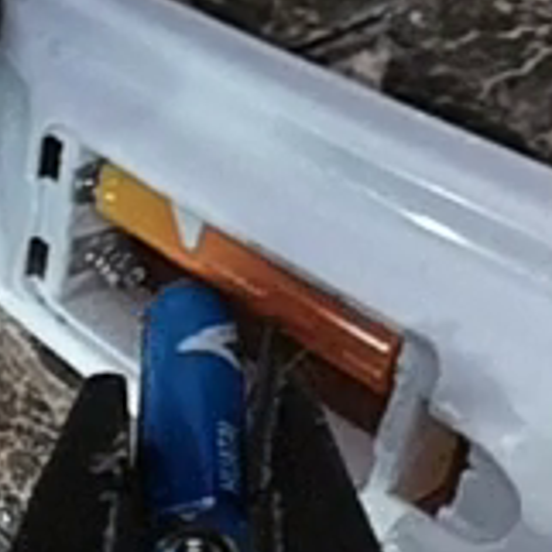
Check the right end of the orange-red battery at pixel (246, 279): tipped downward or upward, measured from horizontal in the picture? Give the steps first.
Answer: Ends: right (402, 371); left (92, 181)
Result: downward
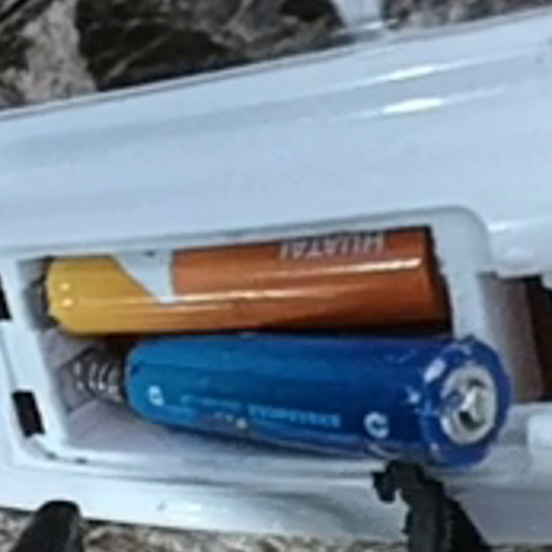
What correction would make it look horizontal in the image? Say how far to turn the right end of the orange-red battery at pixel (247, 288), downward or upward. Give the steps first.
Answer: Ends: right (445, 274); left (48, 296)
Result: turn it 3° downward
